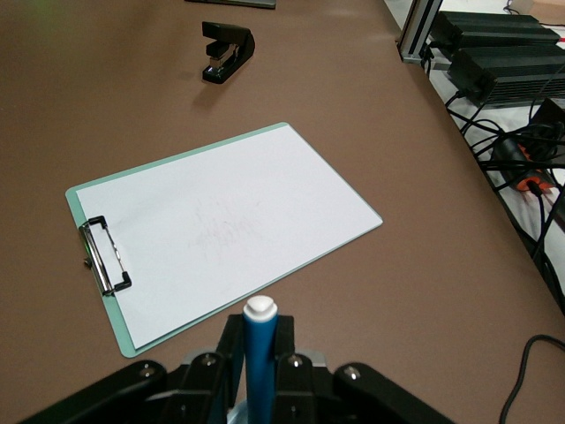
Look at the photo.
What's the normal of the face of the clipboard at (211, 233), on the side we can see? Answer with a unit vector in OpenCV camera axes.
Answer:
(0.11, -0.64, -0.76)
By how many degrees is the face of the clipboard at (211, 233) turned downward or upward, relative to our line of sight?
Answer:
upward by 37 degrees
